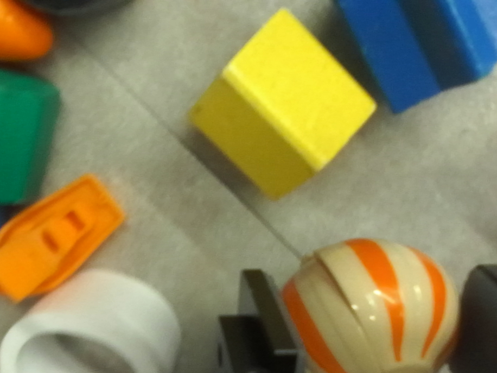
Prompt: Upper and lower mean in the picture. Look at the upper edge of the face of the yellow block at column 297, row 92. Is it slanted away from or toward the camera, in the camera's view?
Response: Away from the camera.

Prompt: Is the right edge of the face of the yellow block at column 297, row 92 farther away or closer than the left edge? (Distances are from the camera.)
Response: Farther away.

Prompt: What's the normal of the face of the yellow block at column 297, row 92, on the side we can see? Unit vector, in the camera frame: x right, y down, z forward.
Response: x=0.26, y=-0.11, z=-0.96

